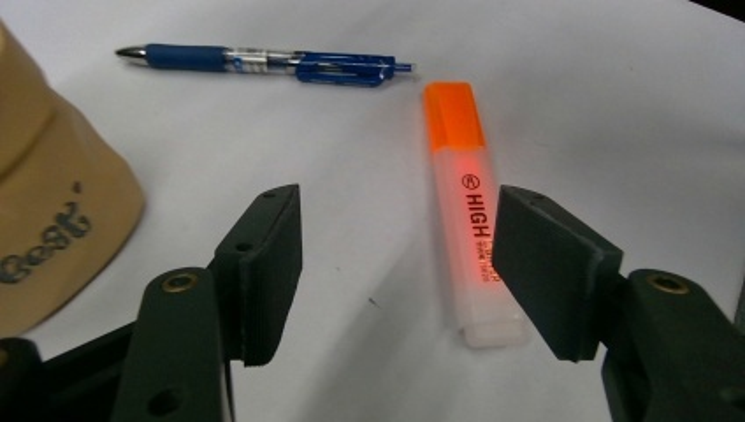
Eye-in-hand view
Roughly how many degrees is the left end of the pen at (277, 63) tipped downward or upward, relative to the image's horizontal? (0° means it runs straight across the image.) 4° upward
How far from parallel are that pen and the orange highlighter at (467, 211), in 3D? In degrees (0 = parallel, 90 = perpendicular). 86°
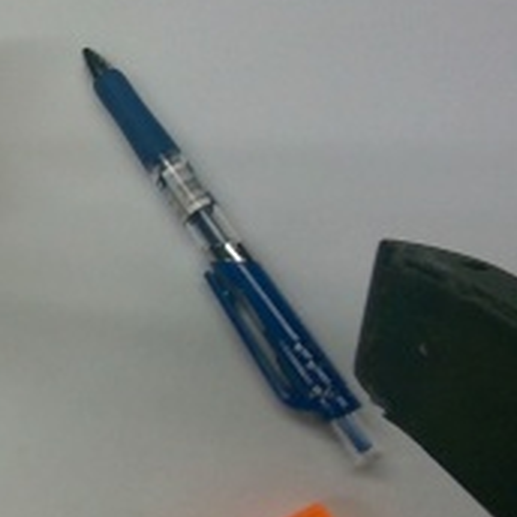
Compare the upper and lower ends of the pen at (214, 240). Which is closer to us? the lower end
